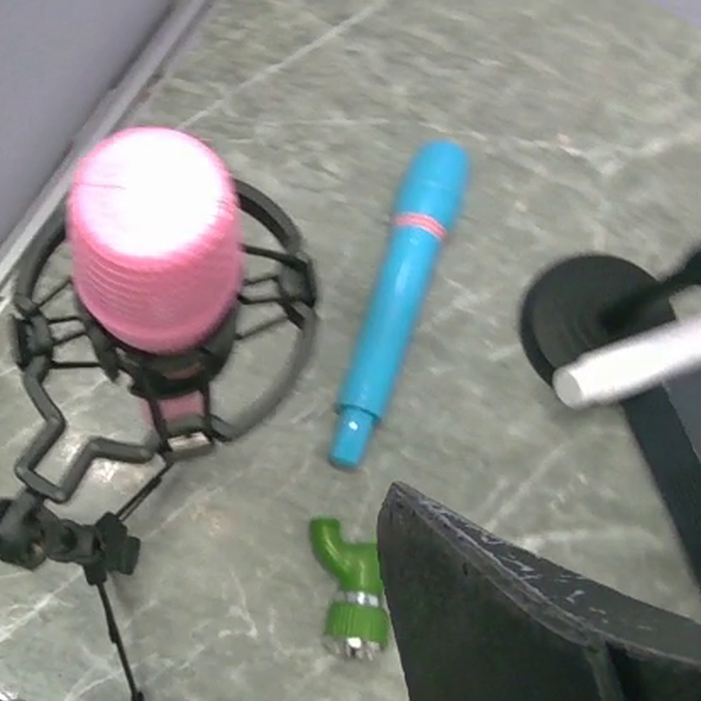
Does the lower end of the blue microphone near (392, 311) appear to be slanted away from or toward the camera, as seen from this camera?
toward

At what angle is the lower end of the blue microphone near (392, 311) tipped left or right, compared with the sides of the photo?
17 deg left

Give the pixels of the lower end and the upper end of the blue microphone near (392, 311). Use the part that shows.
(344, 467) and (445, 141)

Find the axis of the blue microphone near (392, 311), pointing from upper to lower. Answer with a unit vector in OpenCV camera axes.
x=-0.28, y=0.91, z=-0.29

